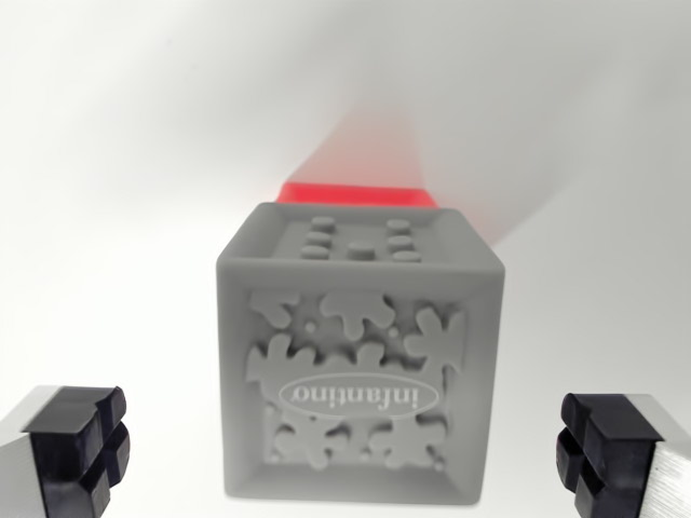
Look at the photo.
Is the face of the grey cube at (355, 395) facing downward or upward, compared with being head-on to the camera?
downward
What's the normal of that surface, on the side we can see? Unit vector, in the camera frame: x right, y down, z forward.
(-0.01, 0.25, -0.97)
